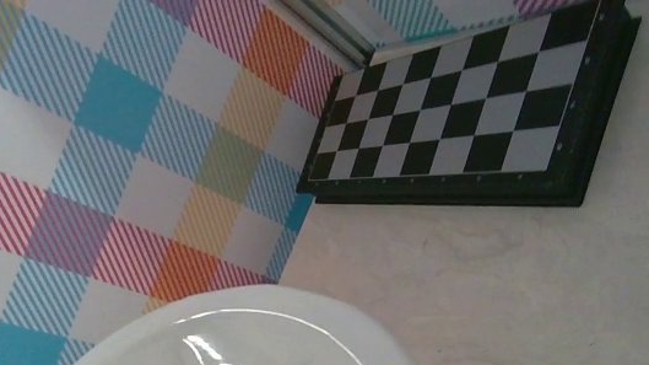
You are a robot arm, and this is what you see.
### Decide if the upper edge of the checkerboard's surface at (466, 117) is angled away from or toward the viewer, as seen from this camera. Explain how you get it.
Normal (right, down, forward): [-0.68, -0.41, -0.61]
Result: away from the viewer

